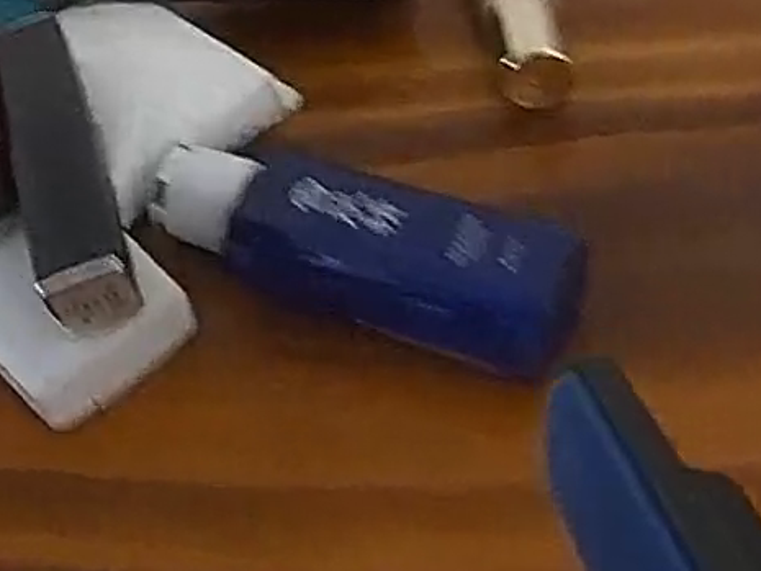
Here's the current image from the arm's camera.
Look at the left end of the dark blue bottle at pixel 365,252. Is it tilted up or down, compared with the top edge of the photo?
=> up
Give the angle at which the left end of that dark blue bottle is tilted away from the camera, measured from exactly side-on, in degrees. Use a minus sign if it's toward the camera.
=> 21
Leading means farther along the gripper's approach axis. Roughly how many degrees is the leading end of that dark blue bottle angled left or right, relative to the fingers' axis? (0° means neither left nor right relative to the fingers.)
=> left by 57°
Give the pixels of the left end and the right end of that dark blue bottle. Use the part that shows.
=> 156,176 and 573,326
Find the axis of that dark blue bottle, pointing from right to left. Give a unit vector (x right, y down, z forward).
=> (-0.89, -0.33, 0.32)
